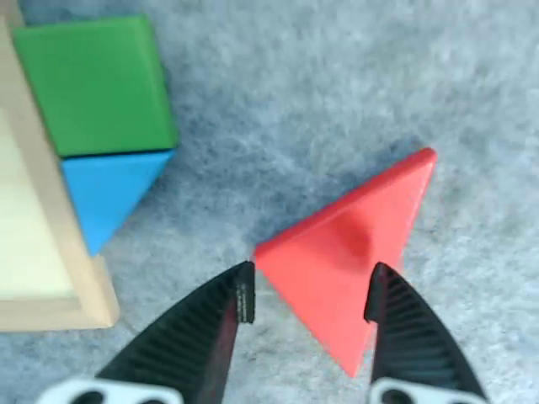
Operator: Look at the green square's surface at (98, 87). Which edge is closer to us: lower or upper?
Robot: Upper
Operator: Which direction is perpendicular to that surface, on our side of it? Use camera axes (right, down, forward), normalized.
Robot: (-0.05, 0.44, -0.90)
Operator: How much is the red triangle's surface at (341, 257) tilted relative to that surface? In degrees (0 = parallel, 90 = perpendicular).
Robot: 1°
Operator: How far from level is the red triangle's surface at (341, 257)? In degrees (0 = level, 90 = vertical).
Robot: 1°
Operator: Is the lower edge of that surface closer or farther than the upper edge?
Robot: Farther
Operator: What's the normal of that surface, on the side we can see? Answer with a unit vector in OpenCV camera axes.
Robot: (-0.05, 0.43, -0.90)
